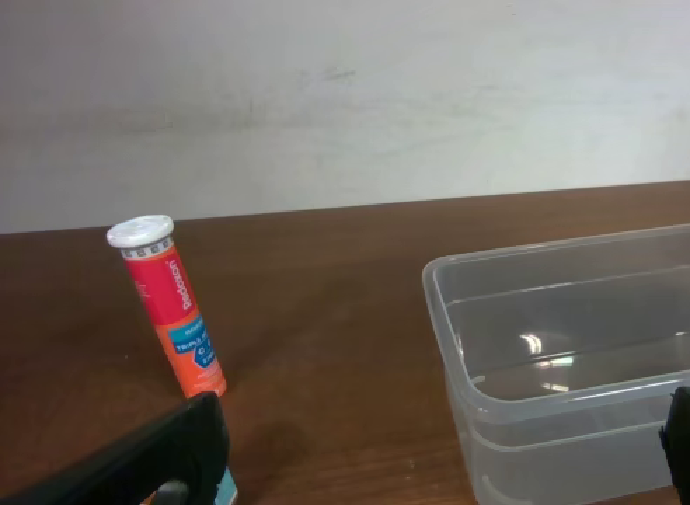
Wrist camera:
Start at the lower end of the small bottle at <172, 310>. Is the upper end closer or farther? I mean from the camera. closer
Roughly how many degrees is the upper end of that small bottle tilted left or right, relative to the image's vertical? 22° left
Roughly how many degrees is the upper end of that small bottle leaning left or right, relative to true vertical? 0°
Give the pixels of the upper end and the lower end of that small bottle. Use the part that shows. <135, 218> and <209, 400>
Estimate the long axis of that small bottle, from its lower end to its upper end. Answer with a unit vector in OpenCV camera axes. x=-0.10, y=-0.84, z=-0.53
